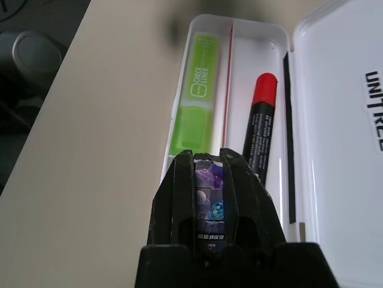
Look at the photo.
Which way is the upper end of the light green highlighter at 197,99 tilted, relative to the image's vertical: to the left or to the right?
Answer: right
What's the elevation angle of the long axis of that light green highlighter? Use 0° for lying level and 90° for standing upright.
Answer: 0°
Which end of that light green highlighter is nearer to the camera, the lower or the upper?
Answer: lower
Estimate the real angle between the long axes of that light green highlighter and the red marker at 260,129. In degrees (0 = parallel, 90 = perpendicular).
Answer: 4°
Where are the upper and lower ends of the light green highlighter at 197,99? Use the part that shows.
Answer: 209,35 and 187,157
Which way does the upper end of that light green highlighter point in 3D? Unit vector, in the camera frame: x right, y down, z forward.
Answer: x=0.16, y=-0.91, z=0.38
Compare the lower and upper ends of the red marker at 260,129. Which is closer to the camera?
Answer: lower
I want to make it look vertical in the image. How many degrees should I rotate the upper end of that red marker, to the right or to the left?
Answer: turn it left by 7°
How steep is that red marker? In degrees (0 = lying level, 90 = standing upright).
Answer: 1°
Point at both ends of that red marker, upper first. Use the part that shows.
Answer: 267,73 and 253,182
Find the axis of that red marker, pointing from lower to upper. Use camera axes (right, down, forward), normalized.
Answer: x=0.23, y=-0.89, z=0.39
